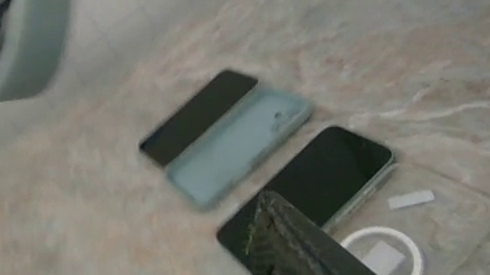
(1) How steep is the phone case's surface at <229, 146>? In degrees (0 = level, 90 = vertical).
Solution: 1°
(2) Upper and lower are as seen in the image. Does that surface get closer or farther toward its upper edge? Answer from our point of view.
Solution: Farther
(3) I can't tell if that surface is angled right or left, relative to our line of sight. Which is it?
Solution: Left
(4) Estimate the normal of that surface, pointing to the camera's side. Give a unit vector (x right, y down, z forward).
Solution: (-0.38, -0.68, -0.63)
